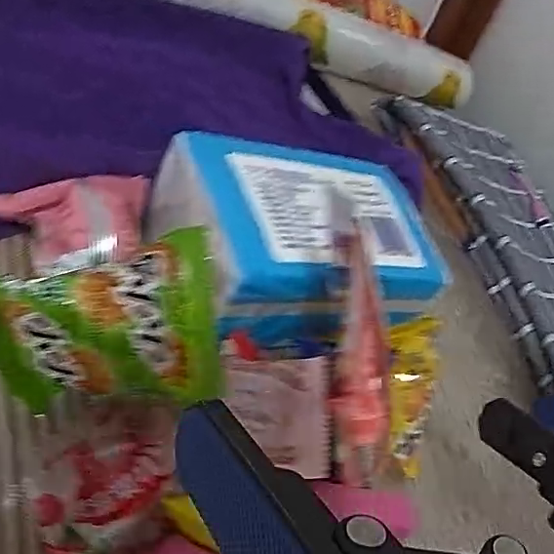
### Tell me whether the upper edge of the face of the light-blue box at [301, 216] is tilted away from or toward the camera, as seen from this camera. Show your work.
Normal (right, down, forward): x=0.53, y=-0.57, z=-0.63
Result: Away.

